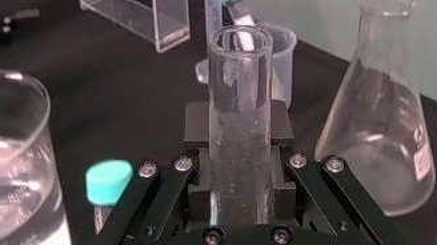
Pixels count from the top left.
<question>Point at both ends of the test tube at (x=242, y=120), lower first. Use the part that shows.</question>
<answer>(x=240, y=225) and (x=243, y=26)</answer>
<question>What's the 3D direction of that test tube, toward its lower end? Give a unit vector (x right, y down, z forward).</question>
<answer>[-0.02, 0.91, 0.42]</answer>
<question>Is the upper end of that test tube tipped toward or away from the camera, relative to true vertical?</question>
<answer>Away.</answer>
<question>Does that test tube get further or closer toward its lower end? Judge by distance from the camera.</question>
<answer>Further.</answer>
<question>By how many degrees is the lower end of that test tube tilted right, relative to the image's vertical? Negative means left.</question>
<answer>-1</answer>
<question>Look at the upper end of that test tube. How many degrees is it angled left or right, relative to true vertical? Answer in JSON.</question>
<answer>{"direction": "right", "degrees": 3}</answer>
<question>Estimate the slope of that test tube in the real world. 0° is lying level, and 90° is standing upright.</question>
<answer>74 degrees.</answer>
